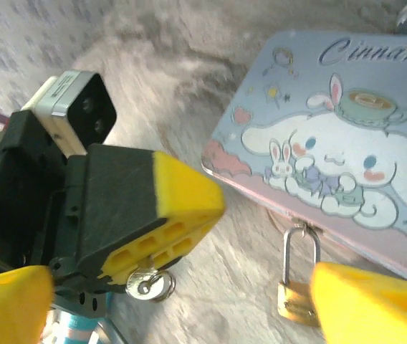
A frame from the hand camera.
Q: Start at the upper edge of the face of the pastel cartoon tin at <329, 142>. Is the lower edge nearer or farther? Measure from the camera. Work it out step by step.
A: Normal (right, down, forward): (-0.47, -0.33, -0.82)
Result: Nearer.
